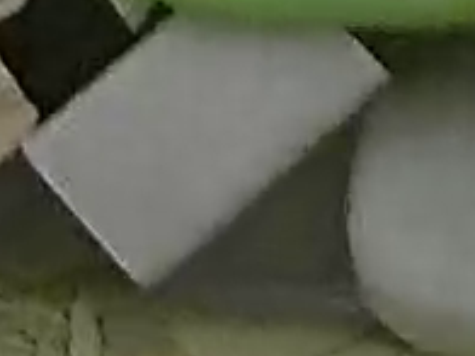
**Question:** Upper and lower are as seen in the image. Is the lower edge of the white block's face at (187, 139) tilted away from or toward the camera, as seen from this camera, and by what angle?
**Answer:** 1 degree away

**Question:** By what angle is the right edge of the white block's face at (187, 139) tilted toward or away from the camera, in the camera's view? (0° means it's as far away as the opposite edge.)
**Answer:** 11 degrees toward

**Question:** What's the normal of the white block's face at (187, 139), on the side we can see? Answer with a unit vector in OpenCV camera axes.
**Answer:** [-0.15, 0.04, -0.99]

